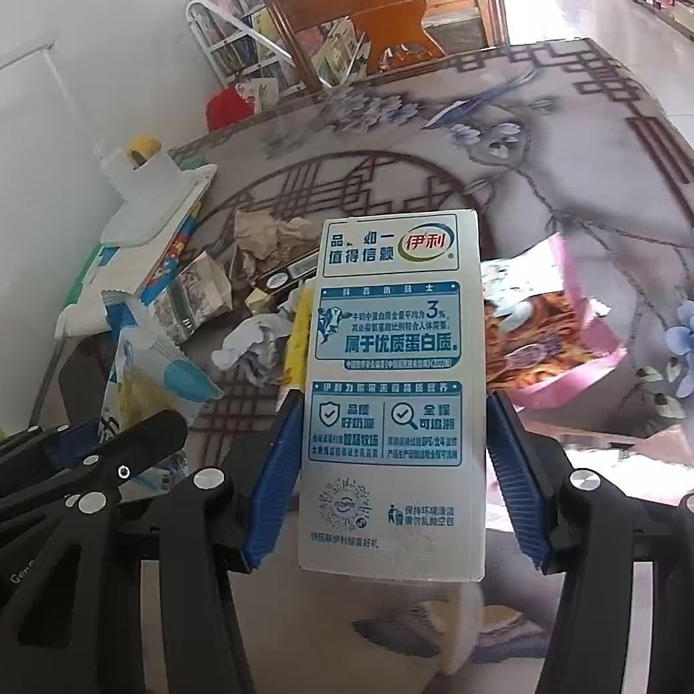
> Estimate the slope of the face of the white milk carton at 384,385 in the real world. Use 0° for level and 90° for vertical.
17 deg
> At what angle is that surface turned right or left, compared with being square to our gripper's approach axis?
left by 13 deg
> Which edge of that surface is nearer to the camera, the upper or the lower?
the lower edge
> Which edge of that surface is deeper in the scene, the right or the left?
the left edge
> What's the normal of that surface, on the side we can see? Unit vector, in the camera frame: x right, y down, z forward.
[-0.29, -0.25, -0.92]
